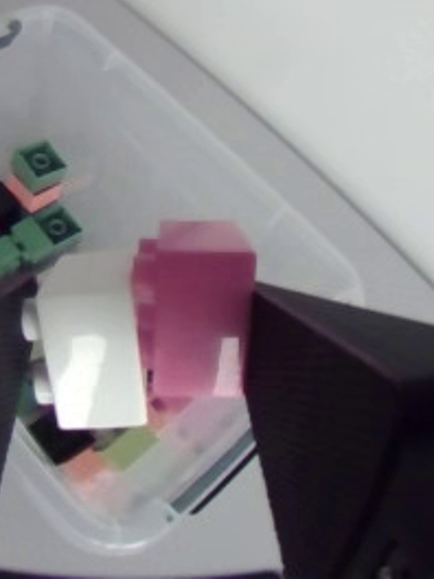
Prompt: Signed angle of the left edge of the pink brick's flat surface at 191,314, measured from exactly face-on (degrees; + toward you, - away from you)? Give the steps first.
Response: Normal (right, down, forward): (0.05, 0.31, -0.95)
Result: 0

